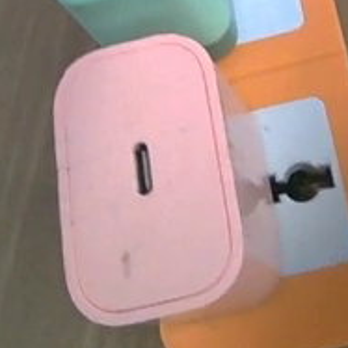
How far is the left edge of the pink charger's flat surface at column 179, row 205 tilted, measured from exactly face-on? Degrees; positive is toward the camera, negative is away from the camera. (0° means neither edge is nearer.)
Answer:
-14
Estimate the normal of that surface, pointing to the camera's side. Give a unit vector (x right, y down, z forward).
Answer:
x=-0.25, y=-0.16, z=-0.96
